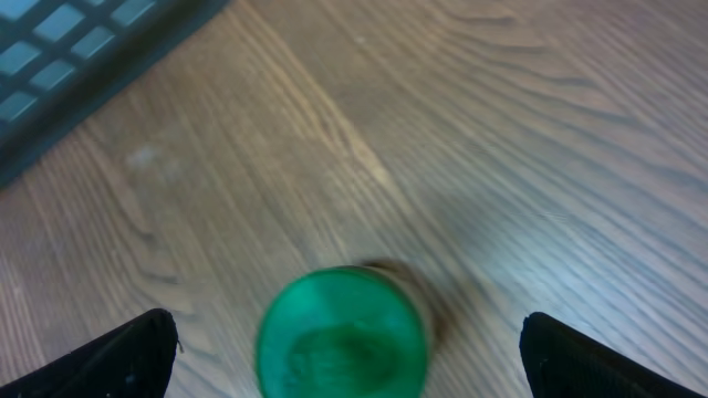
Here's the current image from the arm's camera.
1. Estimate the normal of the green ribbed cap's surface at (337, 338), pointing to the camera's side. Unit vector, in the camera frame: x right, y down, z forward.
(-0.24, -0.19, -0.95)
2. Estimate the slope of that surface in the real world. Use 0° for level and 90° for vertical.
0°
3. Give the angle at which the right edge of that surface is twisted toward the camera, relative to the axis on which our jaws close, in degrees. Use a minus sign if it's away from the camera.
14
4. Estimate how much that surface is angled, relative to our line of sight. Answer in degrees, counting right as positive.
-17
